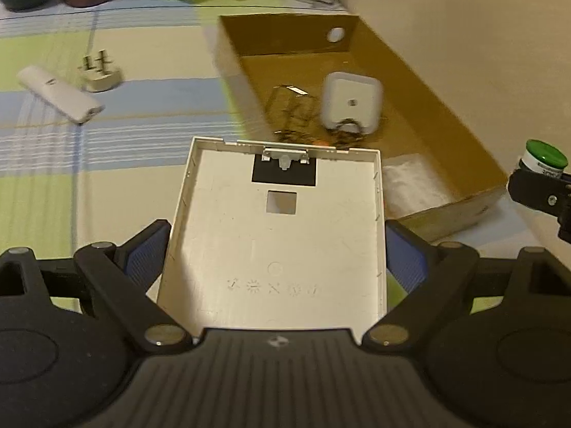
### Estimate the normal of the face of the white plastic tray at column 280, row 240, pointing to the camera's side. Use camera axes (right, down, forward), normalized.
x=0.01, y=-0.42, z=-0.91

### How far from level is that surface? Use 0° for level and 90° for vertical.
14°

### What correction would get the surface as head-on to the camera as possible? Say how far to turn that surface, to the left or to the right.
0°

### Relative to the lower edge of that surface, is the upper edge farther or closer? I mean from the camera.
farther

